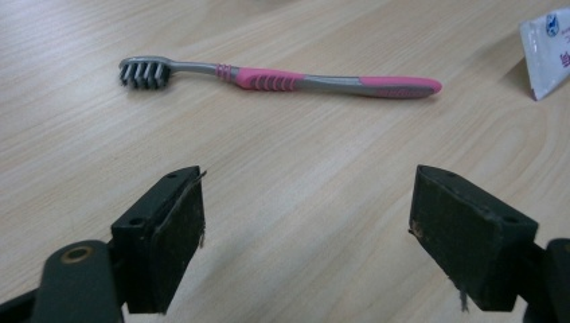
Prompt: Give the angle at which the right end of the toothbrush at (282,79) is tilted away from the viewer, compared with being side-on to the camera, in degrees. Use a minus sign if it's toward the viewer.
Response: -3

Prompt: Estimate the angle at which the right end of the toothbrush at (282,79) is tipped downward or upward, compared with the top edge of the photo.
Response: down by 5 deg

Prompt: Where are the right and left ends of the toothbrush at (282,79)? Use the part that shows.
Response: (440,93) and (119,65)

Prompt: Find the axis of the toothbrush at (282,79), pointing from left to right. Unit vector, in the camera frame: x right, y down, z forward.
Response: [1.00, 0.09, 0.00]

